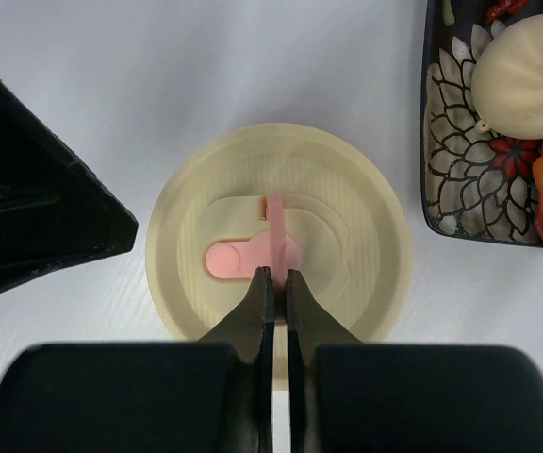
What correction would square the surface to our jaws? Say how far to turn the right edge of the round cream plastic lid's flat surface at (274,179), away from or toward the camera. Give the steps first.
Normal (right, down, forward): (-0.14, 0.01, -0.99)
Line between the fingertips: (1.00, -0.01, -0.04)
Result: turn it away from the camera by 6°
